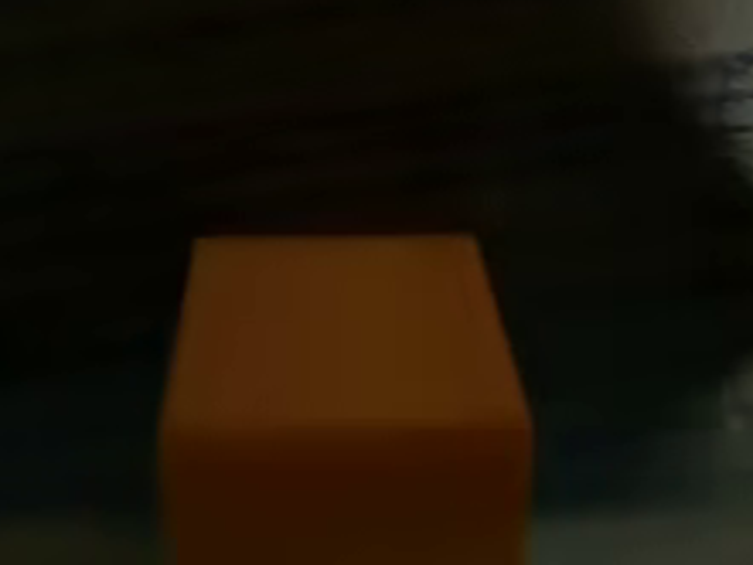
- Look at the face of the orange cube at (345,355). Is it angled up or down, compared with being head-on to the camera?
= Up.
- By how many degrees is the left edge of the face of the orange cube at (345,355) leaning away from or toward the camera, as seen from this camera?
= 0 deg.
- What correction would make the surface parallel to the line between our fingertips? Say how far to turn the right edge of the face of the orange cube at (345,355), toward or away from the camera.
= Turn it 1 deg toward the camera.
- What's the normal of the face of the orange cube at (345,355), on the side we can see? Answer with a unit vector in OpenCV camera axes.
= (0.01, -0.87, -0.49)
